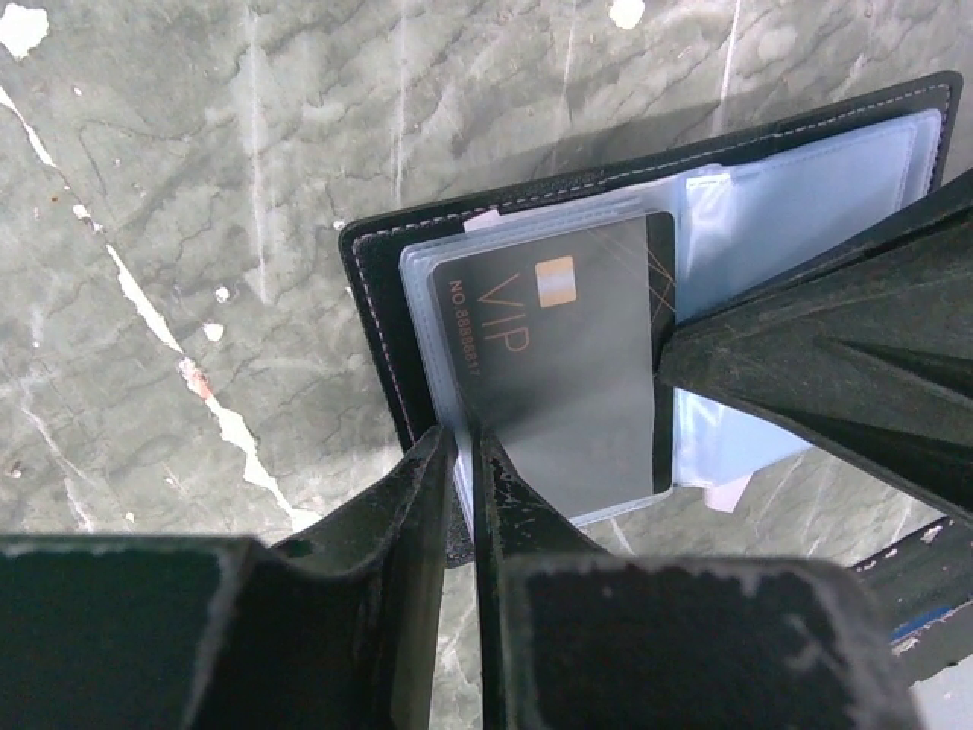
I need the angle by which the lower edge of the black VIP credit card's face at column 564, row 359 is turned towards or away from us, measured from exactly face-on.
Away by 29 degrees
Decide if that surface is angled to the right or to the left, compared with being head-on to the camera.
Right
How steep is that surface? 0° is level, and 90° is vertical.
4 degrees
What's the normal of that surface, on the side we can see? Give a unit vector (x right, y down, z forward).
[0.24, 0.46, -0.85]
